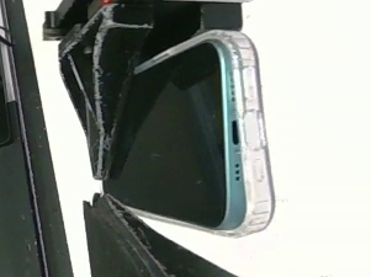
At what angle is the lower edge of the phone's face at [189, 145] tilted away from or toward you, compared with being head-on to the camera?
toward me by 3 degrees
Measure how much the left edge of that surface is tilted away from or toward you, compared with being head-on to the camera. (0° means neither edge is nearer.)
away from me by 62 degrees
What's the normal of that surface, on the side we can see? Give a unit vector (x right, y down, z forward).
x=-0.89, y=-0.03, z=-0.46
